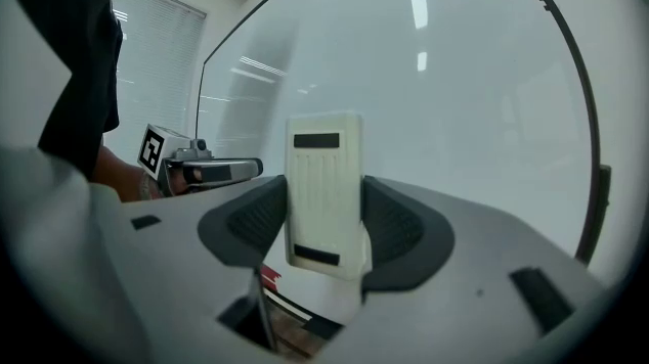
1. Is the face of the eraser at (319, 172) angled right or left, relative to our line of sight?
left
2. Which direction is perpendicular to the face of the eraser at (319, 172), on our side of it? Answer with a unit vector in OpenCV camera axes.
[-0.28, 0.11, -0.95]
